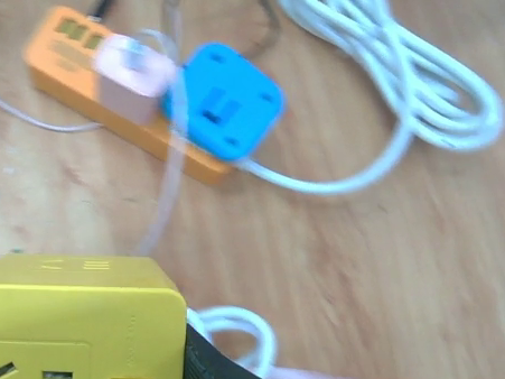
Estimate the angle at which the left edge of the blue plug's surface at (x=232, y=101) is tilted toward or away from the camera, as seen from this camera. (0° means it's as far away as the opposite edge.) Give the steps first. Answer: Normal (right, down, forward): (0.32, -0.16, -0.93)
Result: toward the camera by 17°
